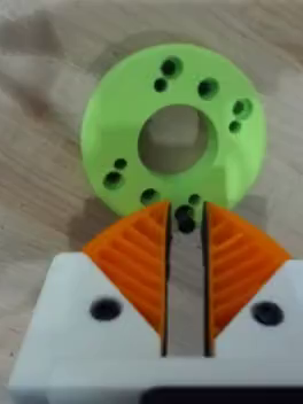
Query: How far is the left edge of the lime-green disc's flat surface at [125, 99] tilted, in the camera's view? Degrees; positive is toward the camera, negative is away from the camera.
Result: 4
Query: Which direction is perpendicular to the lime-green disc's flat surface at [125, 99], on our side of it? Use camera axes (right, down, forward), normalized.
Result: (0.13, 0.32, -0.94)
